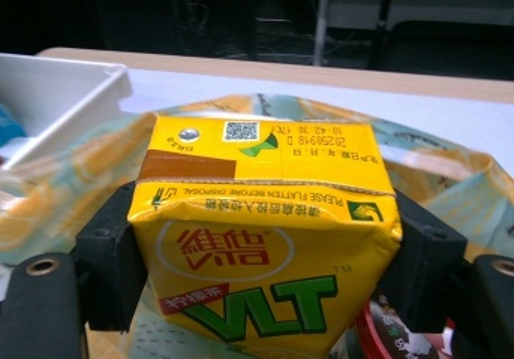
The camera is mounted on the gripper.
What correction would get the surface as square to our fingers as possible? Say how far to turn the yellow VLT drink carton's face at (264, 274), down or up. turn it 18° up
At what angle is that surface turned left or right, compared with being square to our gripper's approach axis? 5° left
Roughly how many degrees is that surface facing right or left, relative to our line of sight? 0°
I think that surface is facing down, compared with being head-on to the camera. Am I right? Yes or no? yes
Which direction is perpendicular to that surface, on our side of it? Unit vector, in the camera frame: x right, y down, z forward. [0.00, 0.59, -0.81]
